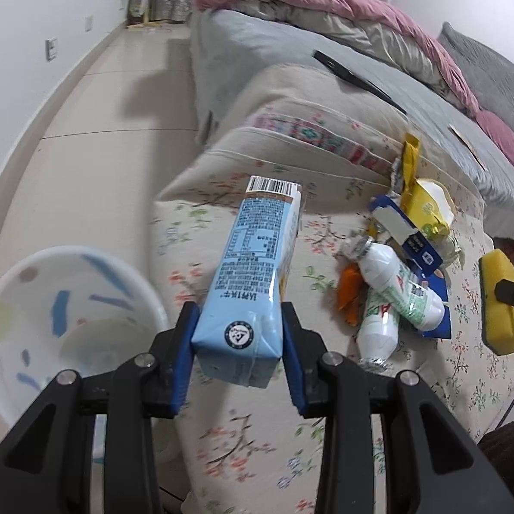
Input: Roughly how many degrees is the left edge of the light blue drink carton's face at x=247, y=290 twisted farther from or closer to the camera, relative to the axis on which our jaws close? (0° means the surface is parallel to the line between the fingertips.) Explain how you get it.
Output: Normal (right, down, forward): x=-0.02, y=-0.68, z=-0.73
Line between the fingertips: x=1.00, y=0.00, z=0.09
Result: 5 degrees farther
